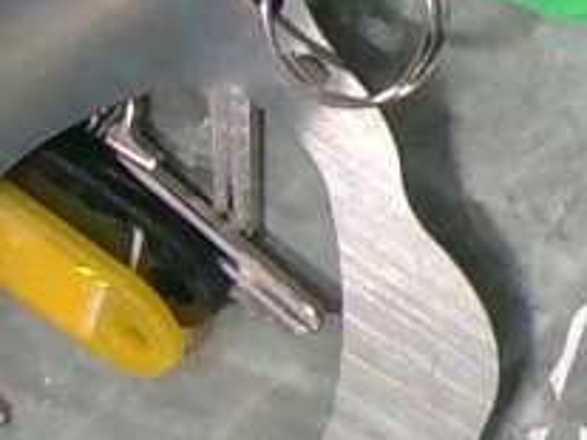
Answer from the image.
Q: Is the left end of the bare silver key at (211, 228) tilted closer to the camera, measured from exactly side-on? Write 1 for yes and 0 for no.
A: 0
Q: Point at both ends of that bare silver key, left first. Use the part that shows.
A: (98, 118) and (315, 330)
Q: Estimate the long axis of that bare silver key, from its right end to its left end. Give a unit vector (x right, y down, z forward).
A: [-0.62, -0.77, 0.14]
